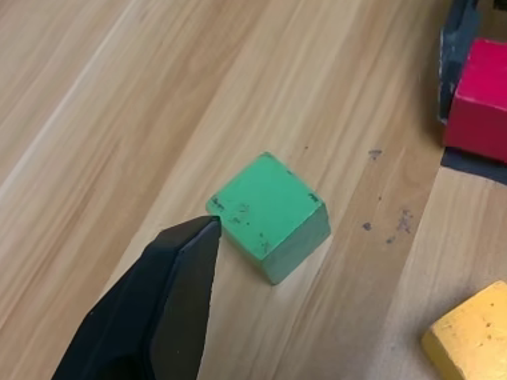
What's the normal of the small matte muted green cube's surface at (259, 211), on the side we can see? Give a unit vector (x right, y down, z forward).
x=-0.20, y=-0.43, z=-0.88
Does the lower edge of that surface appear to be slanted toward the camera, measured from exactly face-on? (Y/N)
Y
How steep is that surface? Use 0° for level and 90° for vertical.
1°
